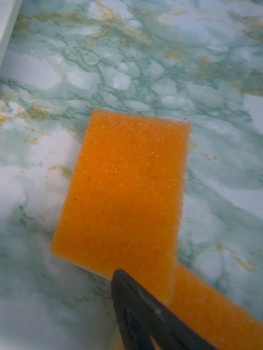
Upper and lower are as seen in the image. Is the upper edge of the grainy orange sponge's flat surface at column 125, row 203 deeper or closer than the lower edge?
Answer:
deeper
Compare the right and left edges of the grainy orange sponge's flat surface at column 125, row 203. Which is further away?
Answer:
the right edge
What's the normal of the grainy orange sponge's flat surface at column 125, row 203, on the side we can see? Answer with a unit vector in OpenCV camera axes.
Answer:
x=0.23, y=-0.41, z=-0.88
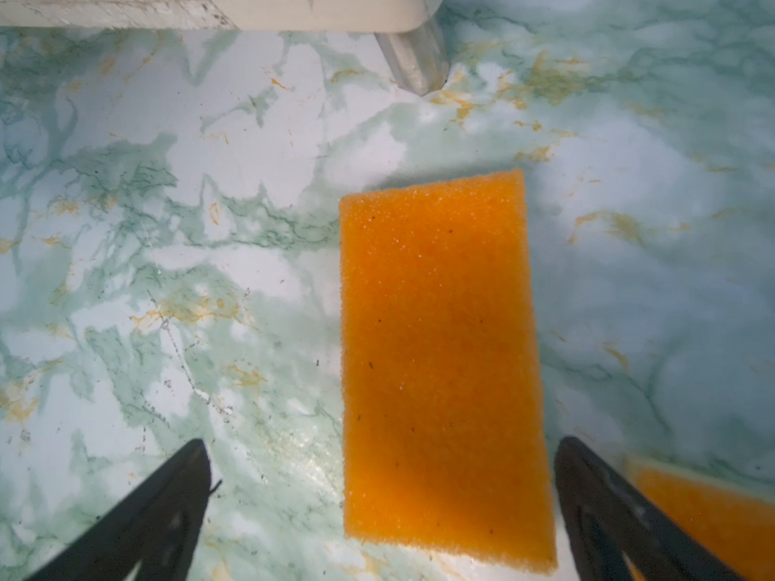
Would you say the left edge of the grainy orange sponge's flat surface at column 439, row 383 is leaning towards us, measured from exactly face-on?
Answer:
no
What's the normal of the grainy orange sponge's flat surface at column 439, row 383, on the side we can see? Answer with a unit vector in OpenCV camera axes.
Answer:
x=-0.32, y=-0.02, z=-0.95
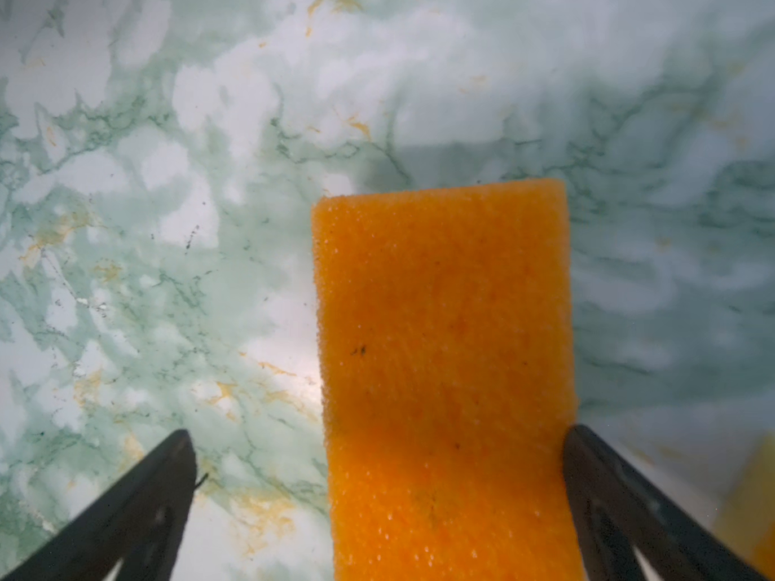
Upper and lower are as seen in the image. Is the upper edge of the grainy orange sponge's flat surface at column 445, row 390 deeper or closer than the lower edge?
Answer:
closer
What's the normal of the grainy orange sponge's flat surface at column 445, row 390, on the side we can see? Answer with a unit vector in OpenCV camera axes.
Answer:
x=-0.13, y=0.16, z=-0.98
